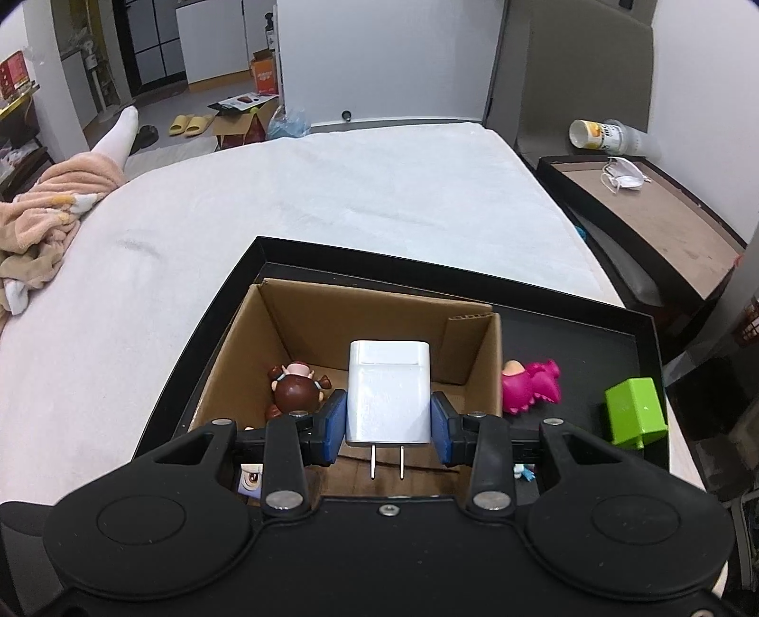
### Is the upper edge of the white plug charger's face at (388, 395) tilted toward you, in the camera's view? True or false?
False.

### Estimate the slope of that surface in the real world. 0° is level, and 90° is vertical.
5°.

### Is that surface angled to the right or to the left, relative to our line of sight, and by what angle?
Left by 2°.

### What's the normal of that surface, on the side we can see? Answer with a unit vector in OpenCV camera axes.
(-0.06, -0.54, -0.84)

